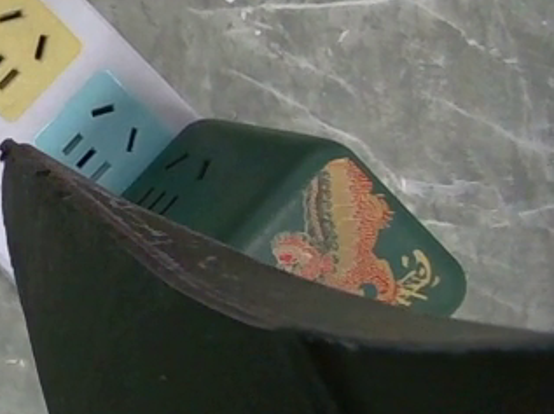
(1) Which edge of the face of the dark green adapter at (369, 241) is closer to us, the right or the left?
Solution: Left.
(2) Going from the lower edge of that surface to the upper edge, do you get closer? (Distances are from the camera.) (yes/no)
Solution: Yes.
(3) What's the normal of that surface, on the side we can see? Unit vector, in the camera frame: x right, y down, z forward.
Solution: [0.57, 0.17, -0.80]
